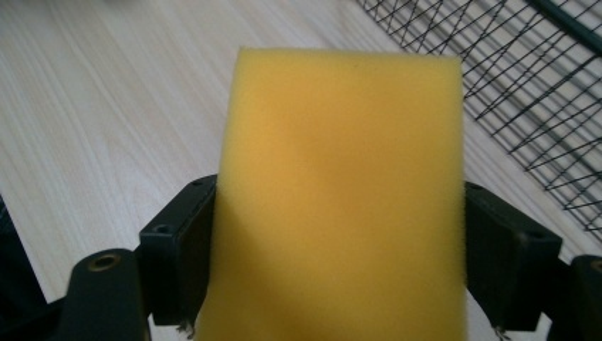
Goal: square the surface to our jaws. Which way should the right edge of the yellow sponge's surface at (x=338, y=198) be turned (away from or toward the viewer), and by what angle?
turn it away from the viewer by 3 degrees
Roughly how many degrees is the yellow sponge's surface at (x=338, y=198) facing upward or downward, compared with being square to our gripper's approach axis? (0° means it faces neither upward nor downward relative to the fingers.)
up by 28 degrees
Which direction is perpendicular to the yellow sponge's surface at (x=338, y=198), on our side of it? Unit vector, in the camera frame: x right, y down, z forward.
(-0.05, -0.17, -0.98)
